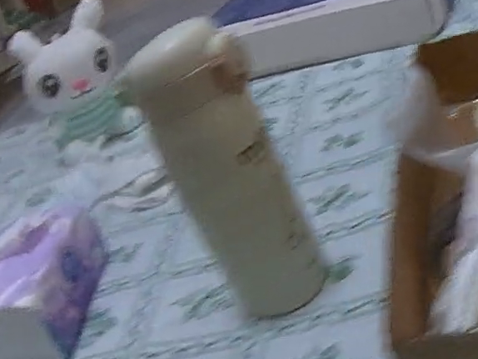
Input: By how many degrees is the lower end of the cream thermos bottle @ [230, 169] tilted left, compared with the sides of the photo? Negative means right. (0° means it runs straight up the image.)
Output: -24
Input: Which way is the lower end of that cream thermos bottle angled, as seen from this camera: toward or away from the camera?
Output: Away.
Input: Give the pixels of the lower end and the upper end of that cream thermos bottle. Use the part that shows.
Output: [296, 308] and [172, 28]
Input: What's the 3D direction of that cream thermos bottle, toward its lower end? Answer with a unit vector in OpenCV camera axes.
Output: [0.38, 0.84, 0.39]
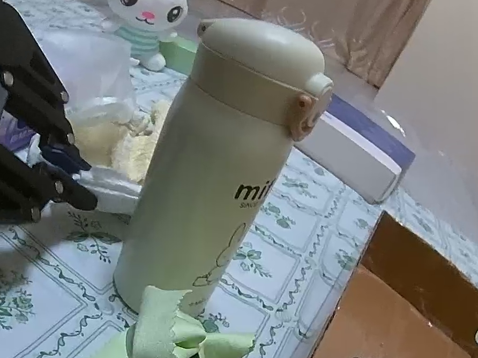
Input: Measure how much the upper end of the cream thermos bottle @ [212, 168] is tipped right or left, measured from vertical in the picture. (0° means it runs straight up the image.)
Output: Right by 26 degrees.
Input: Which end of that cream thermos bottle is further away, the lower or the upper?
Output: Lower.
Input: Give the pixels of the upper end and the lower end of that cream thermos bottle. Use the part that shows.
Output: [283, 26] and [141, 313]
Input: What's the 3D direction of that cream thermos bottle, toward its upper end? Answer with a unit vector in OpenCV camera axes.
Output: [0.44, -0.81, -0.39]
